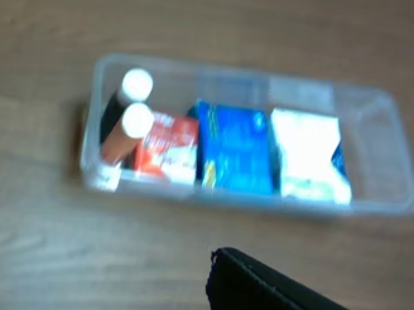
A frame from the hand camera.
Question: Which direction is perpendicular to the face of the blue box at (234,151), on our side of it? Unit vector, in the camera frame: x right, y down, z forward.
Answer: x=0.41, y=-0.36, z=-0.84

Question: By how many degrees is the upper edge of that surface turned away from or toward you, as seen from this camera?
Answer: away by 24°

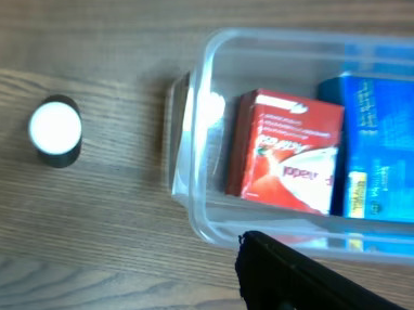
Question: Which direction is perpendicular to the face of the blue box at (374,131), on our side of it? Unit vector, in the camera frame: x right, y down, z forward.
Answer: x=0.33, y=-0.07, z=-0.94

